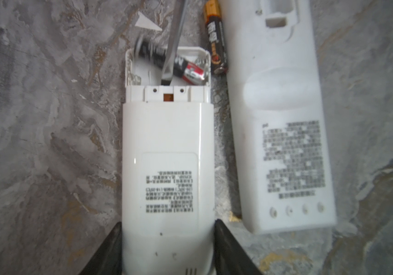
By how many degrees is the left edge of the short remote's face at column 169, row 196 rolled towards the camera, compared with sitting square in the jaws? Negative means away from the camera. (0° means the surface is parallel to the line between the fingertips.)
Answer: 2
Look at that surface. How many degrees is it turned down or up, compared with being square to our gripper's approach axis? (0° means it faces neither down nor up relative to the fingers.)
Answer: up by 30°
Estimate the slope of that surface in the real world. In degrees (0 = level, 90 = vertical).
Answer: 2°
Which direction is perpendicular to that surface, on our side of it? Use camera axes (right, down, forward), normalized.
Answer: [0.22, -0.08, -0.97]
